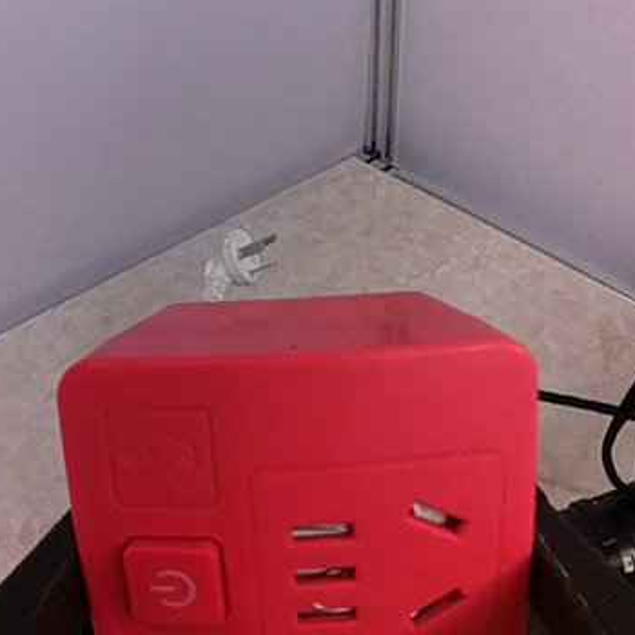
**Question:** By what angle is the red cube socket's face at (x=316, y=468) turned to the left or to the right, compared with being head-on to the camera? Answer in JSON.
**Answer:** {"direction": "right", "degrees": 3}

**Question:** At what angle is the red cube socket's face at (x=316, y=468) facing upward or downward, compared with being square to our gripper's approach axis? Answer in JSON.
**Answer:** {"direction": "up", "degrees": 31}

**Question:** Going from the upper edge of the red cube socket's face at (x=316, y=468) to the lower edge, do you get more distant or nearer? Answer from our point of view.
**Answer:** More distant.

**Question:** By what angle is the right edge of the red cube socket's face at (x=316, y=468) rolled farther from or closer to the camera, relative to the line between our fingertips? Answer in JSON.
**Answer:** {"direction": "farther", "degrees": 2}

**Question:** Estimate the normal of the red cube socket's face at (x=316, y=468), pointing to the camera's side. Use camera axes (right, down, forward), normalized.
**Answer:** x=0.06, y=0.10, z=-0.99

